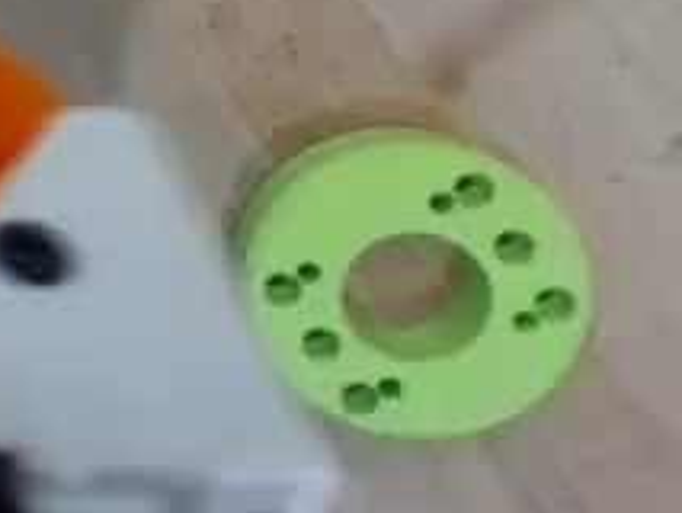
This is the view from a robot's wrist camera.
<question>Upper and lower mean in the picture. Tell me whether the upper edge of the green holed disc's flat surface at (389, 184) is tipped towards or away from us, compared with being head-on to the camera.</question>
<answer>Towards.</answer>
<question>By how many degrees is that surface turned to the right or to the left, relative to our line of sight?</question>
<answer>Right by 19 deg.</answer>
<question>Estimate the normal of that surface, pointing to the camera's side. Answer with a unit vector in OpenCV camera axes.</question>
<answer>[0.27, 0.42, -0.87]</answer>
